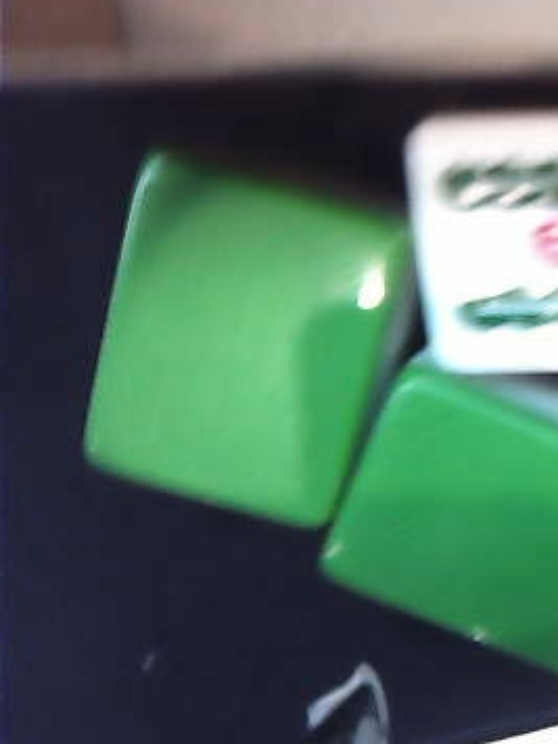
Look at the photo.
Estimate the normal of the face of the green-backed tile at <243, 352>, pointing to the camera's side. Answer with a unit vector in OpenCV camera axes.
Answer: (-0.38, 0.23, -0.90)
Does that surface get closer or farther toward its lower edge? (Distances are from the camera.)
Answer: Farther
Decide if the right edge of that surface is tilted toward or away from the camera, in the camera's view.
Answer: Toward
